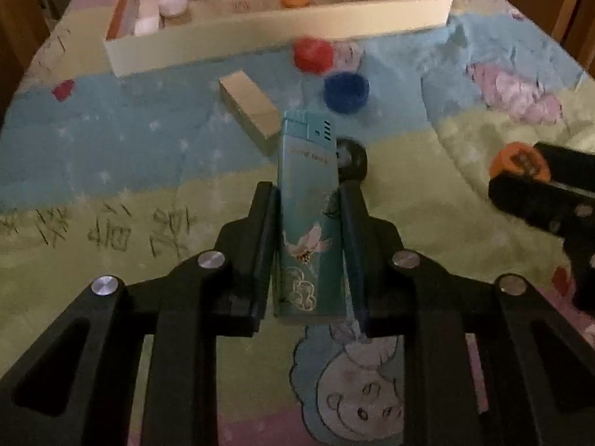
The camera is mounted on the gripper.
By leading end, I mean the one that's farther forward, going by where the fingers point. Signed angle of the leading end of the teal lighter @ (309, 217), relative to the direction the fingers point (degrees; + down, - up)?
-38
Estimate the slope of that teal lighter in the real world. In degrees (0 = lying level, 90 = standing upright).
10 deg
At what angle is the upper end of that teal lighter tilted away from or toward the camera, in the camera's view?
19 deg away
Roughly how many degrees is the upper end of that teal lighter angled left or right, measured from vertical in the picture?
0 deg
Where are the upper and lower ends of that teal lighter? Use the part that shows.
(309, 111) and (310, 323)
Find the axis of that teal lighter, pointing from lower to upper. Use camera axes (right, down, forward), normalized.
x=0.01, y=-0.96, z=0.29
